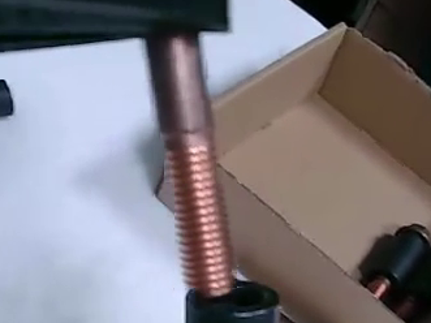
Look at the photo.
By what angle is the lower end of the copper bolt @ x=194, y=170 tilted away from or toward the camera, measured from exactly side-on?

7 degrees away

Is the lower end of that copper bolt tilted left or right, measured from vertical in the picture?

right

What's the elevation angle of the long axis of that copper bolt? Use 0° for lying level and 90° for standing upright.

43 degrees

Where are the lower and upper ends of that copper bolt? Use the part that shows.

x=214, y=296 and x=171, y=34

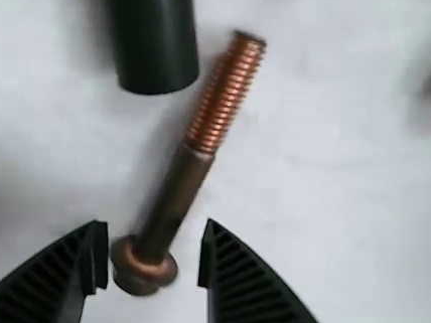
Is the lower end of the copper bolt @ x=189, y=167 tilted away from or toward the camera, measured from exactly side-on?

away

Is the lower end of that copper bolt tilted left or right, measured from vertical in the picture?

left

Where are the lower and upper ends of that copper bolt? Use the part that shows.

x=131, y=293 and x=250, y=35

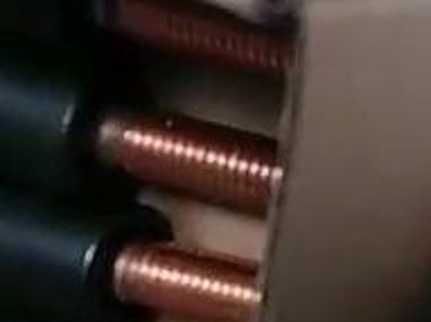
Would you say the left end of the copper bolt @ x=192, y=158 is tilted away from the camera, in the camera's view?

yes

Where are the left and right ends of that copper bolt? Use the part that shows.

x=98, y=132 and x=280, y=182

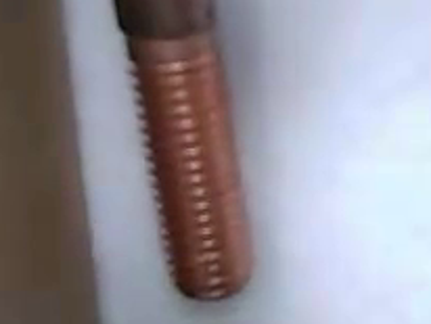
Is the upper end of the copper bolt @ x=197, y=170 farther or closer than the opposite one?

closer

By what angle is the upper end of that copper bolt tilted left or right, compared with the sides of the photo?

10 degrees left

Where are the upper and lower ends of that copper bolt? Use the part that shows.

x=173, y=34 and x=219, y=298

